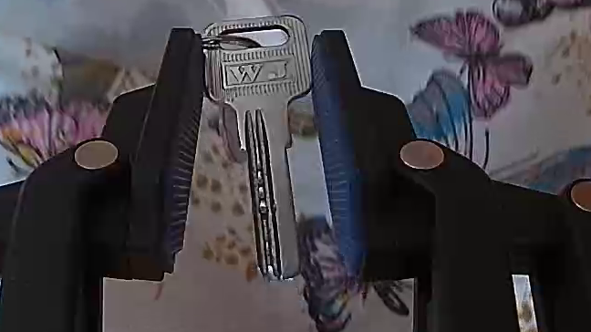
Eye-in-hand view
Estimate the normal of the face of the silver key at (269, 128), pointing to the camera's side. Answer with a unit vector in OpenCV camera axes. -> (0.06, -0.23, -0.97)
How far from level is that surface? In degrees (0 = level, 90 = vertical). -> 14 deg
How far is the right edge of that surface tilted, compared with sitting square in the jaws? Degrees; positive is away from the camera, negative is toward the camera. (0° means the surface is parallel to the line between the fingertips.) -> -1
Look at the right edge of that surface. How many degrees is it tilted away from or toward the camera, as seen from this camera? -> away by 1 deg
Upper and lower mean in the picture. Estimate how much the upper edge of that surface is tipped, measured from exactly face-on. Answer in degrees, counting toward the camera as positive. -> -17
